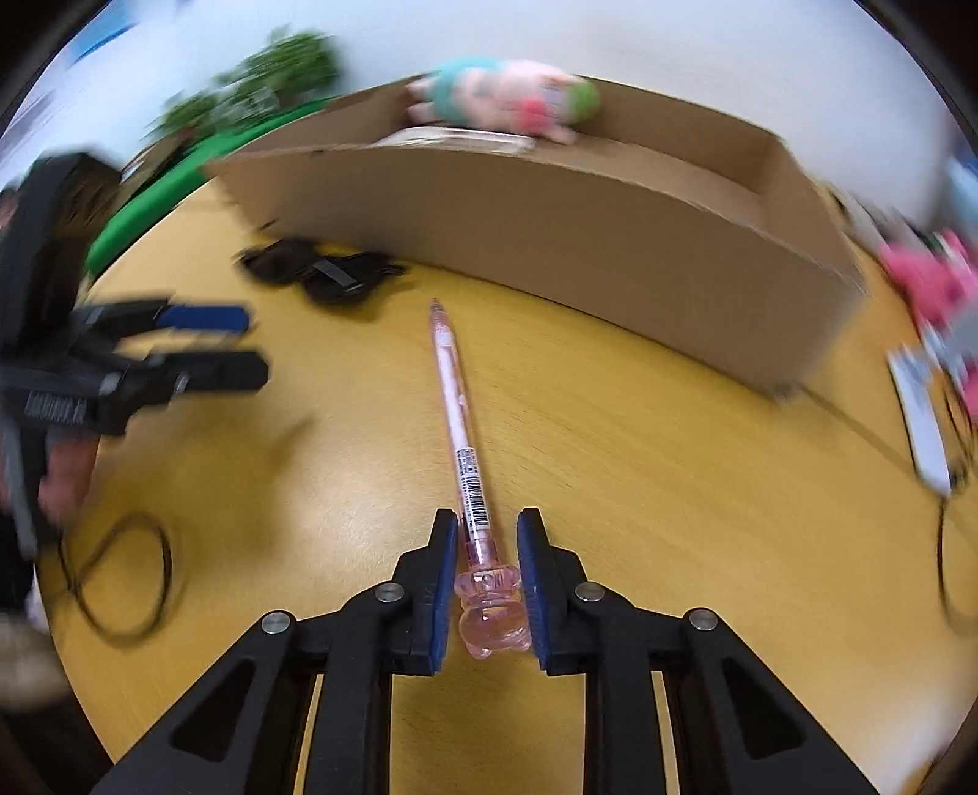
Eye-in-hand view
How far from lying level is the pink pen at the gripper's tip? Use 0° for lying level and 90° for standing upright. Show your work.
Ends: lower (x=503, y=655); upper (x=437, y=299)
Axis, upper to lower (right, down, forward): (0.19, 0.77, -0.61)
Up: (-0.04, -0.56, -0.82)
Result: 3°

